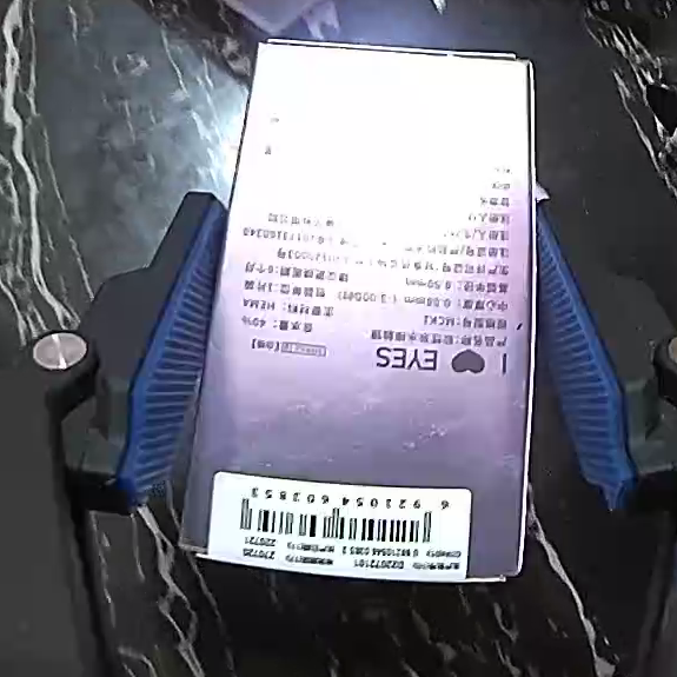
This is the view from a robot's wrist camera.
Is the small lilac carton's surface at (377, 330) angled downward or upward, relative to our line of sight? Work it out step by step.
Normal (right, down, forward): [-0.04, -0.15, -0.99]
Result: Up
